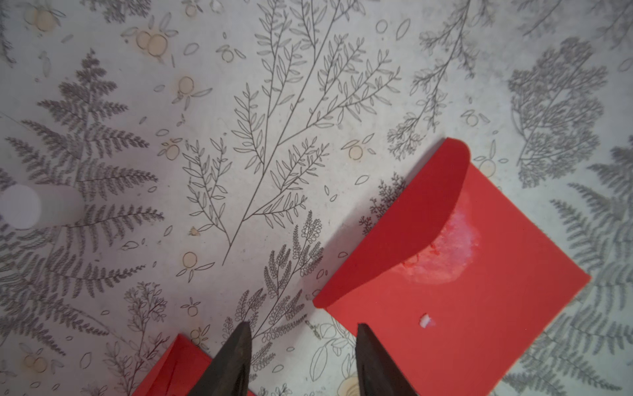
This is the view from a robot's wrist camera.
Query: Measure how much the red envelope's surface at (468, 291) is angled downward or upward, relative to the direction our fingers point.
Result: 22 degrees upward
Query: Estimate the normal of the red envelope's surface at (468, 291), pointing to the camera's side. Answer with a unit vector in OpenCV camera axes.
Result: x=0.04, y=0.05, z=-1.00
